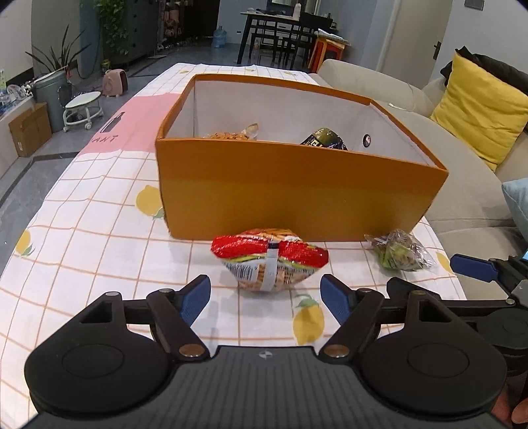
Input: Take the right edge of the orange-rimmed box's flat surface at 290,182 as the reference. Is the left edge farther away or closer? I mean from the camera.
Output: Closer
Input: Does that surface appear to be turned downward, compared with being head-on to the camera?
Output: Yes
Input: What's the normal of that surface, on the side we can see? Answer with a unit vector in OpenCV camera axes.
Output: x=0.10, y=0.71, z=-0.70
